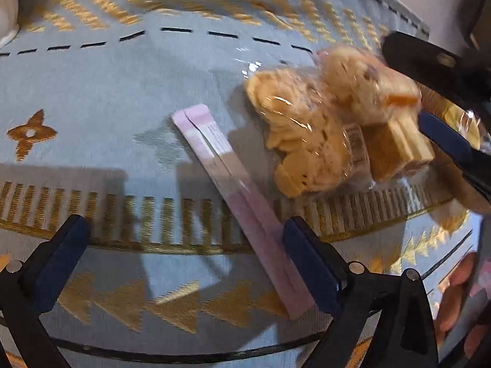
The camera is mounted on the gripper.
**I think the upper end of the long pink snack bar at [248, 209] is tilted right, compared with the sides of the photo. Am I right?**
no

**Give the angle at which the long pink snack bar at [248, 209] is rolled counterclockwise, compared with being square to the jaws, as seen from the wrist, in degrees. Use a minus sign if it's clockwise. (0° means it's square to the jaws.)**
33

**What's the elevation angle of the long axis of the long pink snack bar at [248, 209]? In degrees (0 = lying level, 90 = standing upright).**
1°

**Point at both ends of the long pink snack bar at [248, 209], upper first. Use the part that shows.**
[186, 105] and [304, 314]

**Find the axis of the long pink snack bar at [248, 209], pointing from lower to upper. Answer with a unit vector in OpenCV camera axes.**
[-0.51, -0.85, 0.16]

